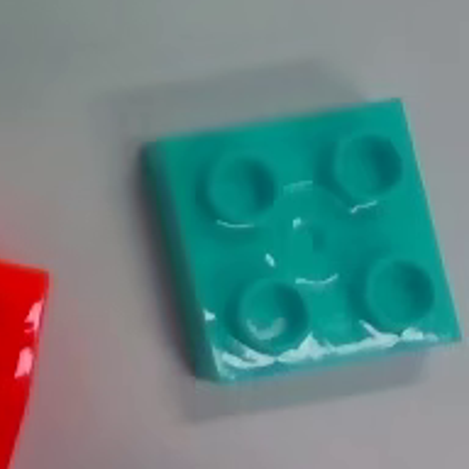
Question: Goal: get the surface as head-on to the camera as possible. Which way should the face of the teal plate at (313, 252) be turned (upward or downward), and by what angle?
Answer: 0°

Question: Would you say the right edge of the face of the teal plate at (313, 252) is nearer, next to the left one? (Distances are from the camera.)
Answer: No

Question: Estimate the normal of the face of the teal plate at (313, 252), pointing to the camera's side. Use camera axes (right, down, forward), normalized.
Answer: [0.29, -0.01, -0.96]

